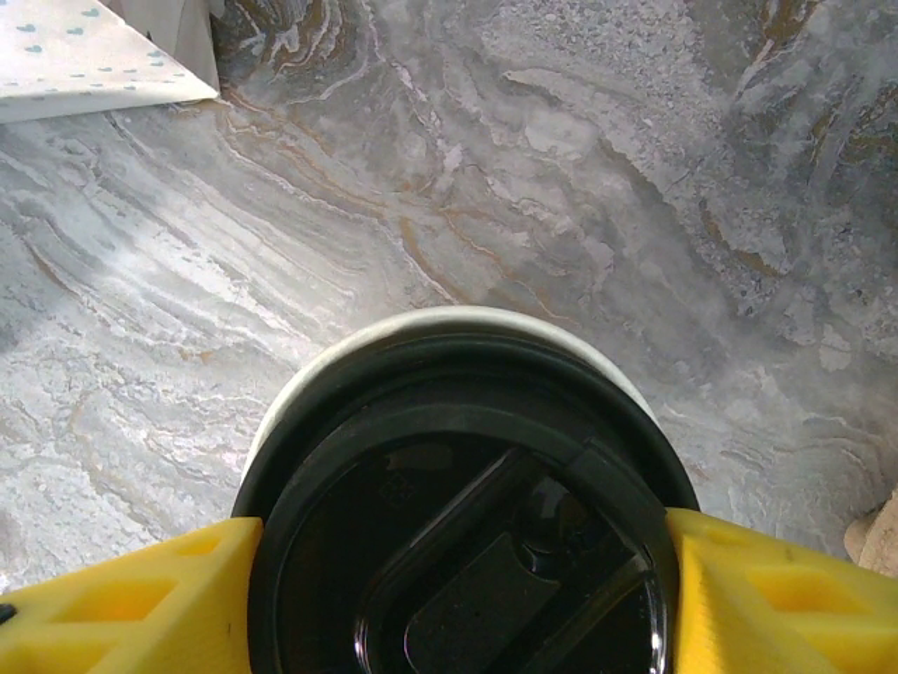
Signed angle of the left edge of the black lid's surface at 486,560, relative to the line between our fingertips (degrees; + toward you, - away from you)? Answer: -5
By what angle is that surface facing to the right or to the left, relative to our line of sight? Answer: 2° left
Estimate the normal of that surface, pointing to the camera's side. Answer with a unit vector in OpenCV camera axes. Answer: x=-0.10, y=0.01, z=-1.00
